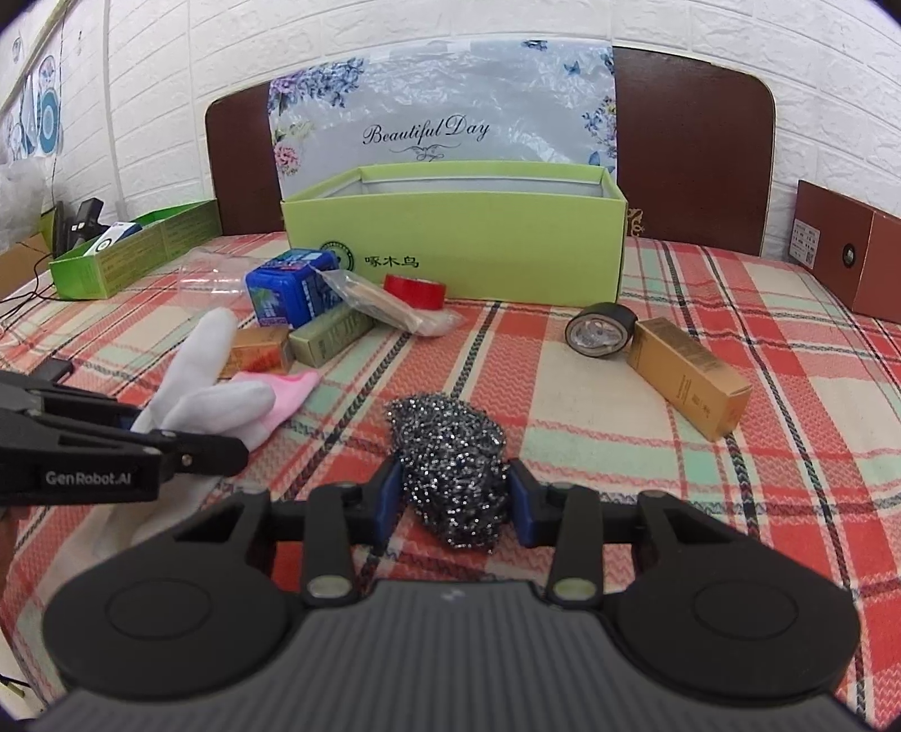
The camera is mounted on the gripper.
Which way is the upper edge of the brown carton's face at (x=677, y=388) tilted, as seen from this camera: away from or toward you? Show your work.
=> Normal (right, down, forward): x=-0.95, y=0.15, z=-0.25
Result: Toward me.
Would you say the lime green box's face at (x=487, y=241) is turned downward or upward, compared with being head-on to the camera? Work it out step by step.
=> Normal (right, down, forward): x=-0.25, y=0.59, z=-0.77
Result: Downward.
